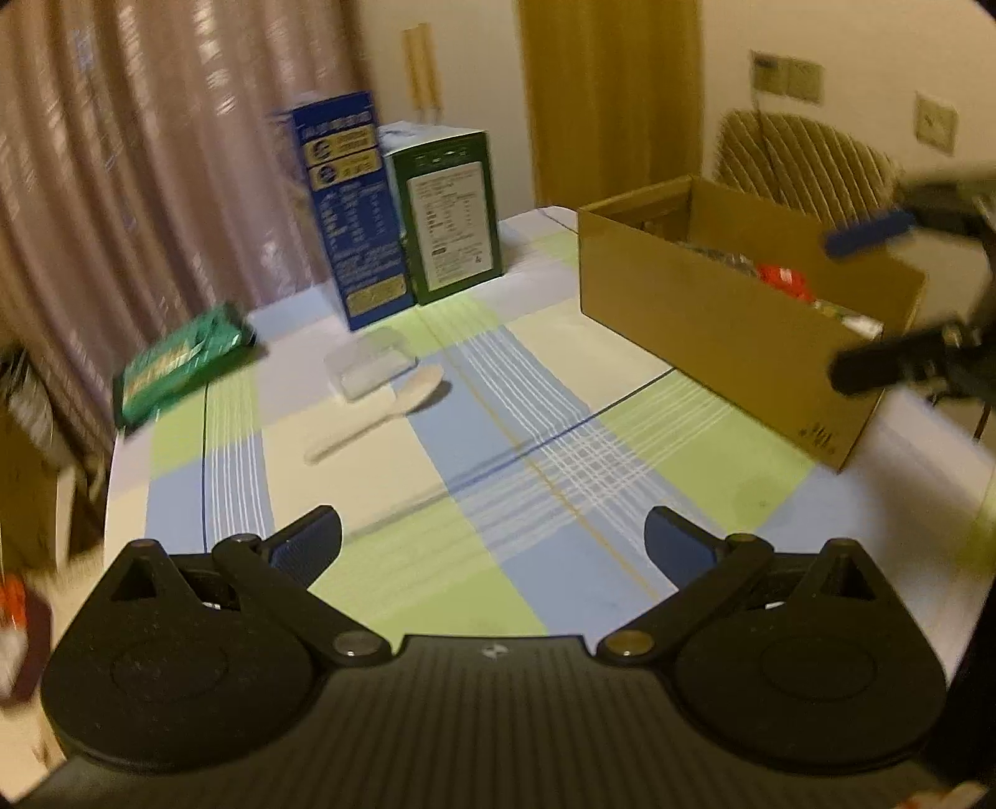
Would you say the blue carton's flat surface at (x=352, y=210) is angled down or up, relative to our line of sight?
Down.
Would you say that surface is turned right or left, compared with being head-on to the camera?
Right.
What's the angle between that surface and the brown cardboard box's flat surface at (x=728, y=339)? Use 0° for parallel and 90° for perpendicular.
88°.
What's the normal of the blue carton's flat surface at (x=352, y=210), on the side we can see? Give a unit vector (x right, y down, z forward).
(0.54, 0.53, -0.65)
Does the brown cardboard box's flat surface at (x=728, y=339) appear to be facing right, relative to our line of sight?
No.
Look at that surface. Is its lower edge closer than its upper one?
No.
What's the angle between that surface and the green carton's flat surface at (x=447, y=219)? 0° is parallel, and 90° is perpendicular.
86°.
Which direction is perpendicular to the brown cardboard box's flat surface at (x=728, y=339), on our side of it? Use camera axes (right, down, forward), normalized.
(-0.81, 0.48, -0.34)
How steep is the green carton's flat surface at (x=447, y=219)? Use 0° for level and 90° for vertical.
90°.
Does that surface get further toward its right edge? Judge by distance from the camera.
Yes.
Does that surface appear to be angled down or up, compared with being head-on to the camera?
Down.
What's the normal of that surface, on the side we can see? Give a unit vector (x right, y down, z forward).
(0.51, 0.55, -0.66)
